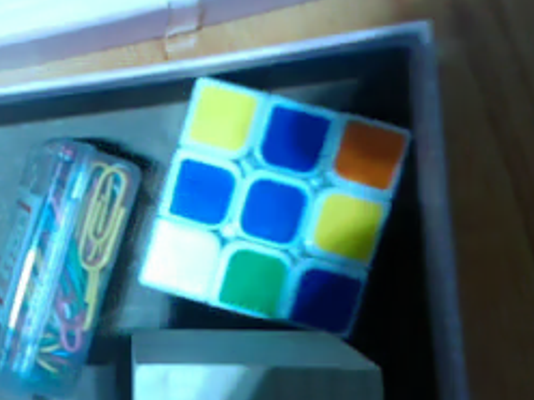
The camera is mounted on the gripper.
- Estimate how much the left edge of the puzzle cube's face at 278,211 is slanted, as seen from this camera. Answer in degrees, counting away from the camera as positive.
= -6
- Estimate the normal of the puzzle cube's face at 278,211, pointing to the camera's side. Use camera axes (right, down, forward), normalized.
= (0.09, 0.01, -1.00)
